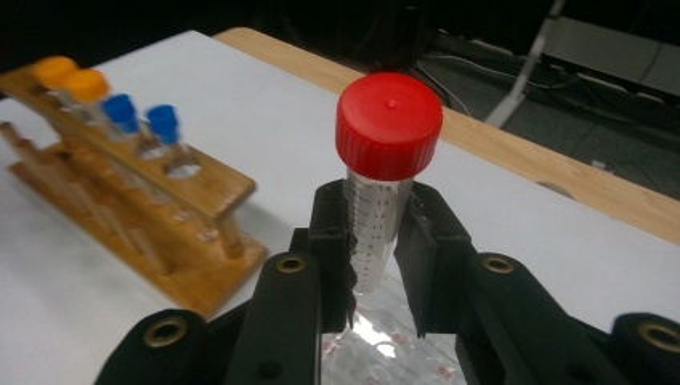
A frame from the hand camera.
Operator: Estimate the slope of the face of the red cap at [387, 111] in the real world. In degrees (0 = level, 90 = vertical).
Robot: 12 deg.
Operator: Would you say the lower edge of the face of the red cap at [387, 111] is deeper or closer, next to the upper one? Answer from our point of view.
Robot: Closer.
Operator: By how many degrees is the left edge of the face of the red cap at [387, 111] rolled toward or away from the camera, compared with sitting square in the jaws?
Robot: 0 deg.
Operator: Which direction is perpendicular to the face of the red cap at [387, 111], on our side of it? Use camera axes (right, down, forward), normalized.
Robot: x=0.00, y=-0.51, z=-0.86
